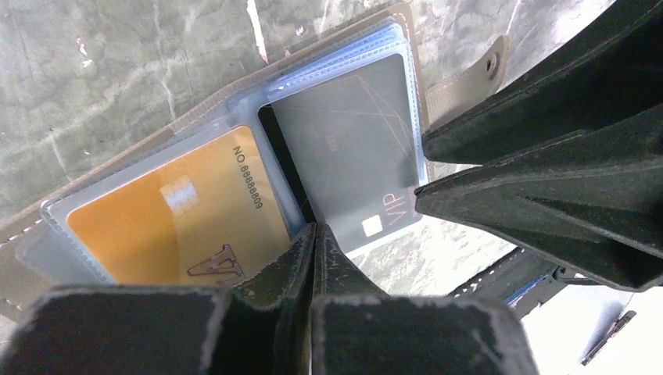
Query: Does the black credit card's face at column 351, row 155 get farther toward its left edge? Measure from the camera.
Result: No
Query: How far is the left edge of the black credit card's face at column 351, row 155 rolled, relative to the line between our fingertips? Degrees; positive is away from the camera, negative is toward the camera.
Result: -26
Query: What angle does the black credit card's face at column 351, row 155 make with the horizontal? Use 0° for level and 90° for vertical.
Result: 5°
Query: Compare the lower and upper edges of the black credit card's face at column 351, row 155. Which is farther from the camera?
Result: The lower edge
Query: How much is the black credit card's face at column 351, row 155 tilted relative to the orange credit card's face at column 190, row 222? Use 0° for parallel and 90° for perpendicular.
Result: 4°
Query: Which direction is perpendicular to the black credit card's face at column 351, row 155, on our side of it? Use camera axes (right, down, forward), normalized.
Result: [0.43, 0.41, -0.80]
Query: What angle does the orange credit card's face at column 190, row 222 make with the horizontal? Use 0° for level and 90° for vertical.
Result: 6°
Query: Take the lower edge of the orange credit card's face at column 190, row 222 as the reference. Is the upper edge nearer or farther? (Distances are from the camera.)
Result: Nearer
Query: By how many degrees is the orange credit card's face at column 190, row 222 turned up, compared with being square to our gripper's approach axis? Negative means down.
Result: 27
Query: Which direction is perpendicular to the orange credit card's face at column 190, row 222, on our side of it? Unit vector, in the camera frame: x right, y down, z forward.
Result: [0.44, 0.36, -0.83]
